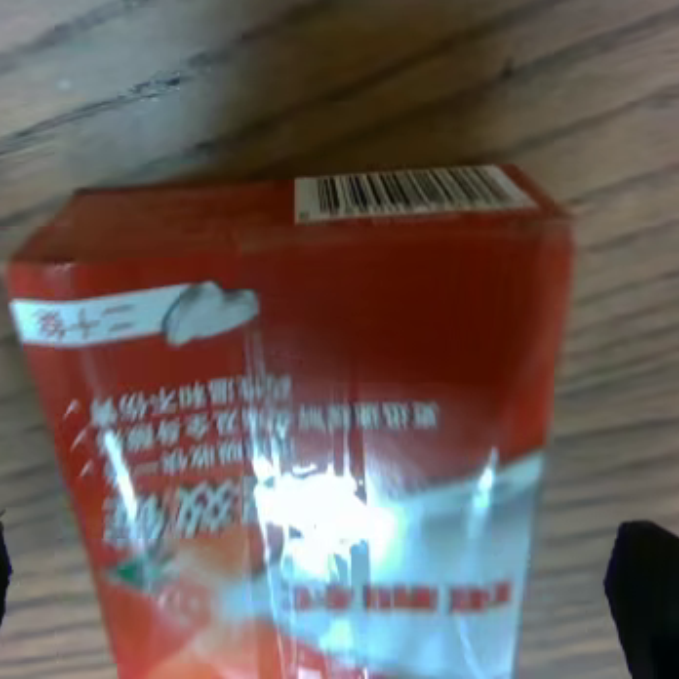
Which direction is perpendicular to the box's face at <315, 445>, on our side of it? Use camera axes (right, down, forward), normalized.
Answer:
(0.07, 0.44, -0.90)
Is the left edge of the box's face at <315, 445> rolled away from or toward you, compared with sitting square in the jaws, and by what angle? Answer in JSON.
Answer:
{"direction": "toward", "degrees": 1}
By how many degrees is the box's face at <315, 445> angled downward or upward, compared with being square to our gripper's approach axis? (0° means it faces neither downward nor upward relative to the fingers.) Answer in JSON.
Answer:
{"direction": "none", "degrees": 0}
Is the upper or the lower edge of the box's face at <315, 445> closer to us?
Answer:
upper
